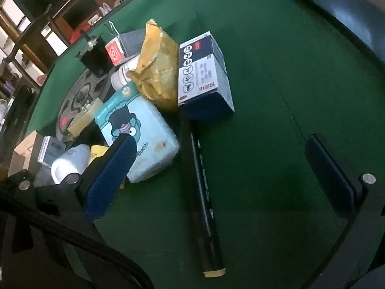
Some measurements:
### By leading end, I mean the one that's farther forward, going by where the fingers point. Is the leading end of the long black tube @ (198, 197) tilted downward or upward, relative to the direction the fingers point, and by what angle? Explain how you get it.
Ends: upper (185, 113); lower (216, 276)
Axis, lower to upper (right, down, forward): [-0.13, -0.90, 0.42]
Fingers: [0.12, -0.55, 0.83]
Result: up by 33°

